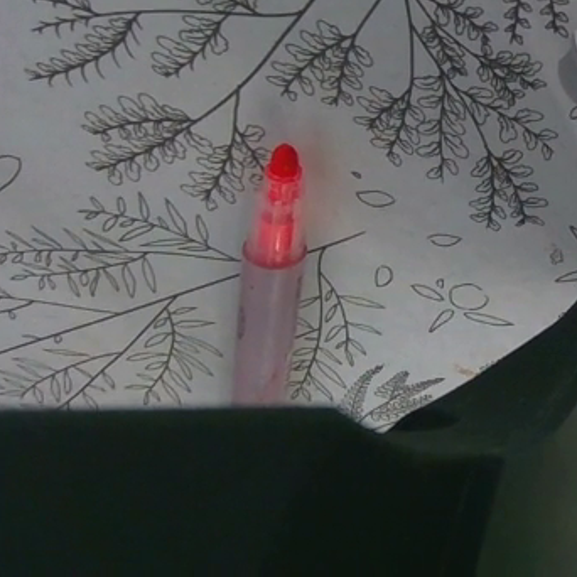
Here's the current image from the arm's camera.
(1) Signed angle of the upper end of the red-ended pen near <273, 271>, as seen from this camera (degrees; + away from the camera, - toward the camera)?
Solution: -44
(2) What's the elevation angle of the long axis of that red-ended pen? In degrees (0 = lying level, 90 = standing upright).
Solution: 4°
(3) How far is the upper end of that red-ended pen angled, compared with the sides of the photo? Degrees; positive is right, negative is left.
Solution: 5
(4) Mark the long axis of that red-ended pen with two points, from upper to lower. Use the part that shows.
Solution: <285, 144> and <261, 404>
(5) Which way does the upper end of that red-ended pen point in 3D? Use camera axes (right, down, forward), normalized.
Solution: [0.05, -0.72, -0.69]
